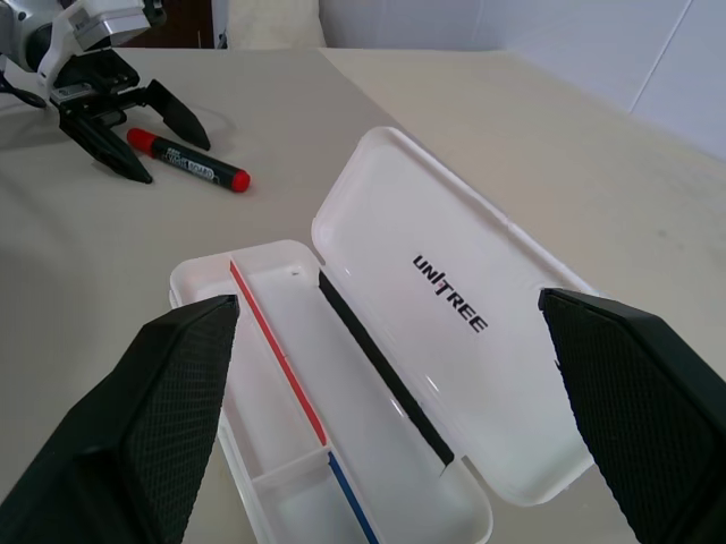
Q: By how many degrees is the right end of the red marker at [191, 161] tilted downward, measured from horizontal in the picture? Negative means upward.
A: 23
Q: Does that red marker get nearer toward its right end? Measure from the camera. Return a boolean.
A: true
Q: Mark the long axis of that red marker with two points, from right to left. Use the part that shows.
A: [248, 185] and [127, 134]
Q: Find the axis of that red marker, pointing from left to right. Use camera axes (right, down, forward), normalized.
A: (0.89, 0.40, -0.22)
